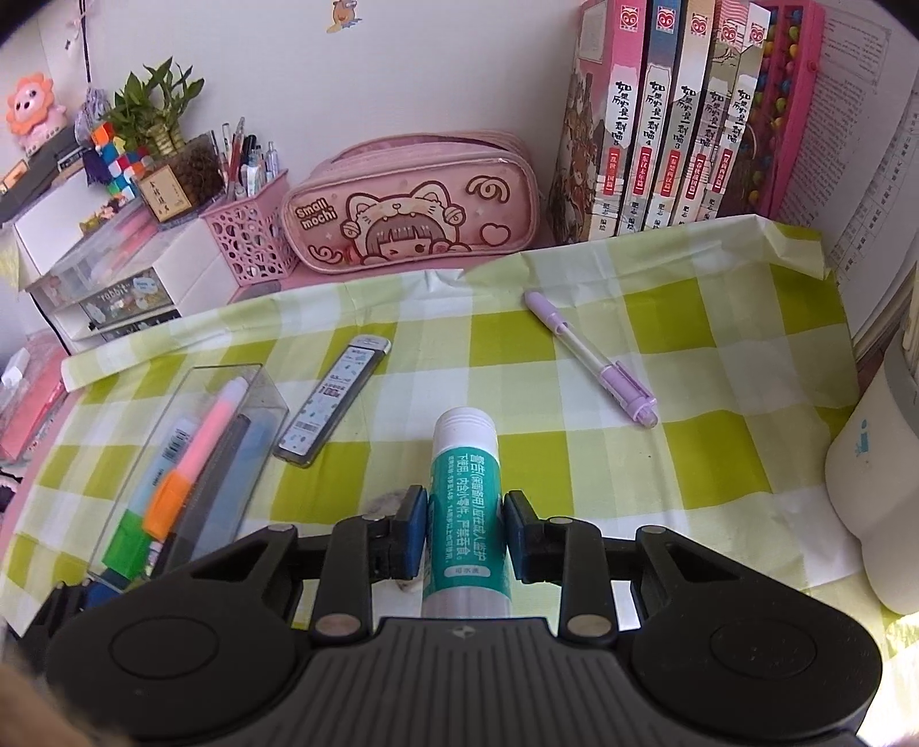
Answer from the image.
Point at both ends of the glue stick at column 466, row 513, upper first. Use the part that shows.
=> column 468, row 407 and column 463, row 619
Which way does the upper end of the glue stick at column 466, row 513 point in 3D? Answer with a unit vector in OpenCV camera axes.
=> x=0.03, y=-0.57, z=0.82
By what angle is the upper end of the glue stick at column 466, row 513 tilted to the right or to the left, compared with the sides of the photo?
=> 1 degree right.
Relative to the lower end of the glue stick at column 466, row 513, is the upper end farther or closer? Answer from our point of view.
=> Farther.
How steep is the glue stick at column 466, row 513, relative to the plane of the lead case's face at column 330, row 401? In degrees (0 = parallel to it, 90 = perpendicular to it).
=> 12 degrees.
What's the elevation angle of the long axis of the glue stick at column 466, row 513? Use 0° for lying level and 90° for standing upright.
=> 11 degrees.
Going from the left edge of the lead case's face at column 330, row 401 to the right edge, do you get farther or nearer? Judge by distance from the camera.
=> Nearer.
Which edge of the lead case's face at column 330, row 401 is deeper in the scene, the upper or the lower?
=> Upper.
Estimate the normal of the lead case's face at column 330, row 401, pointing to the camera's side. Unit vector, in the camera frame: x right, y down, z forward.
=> x=-0.15, y=-0.68, z=-0.72
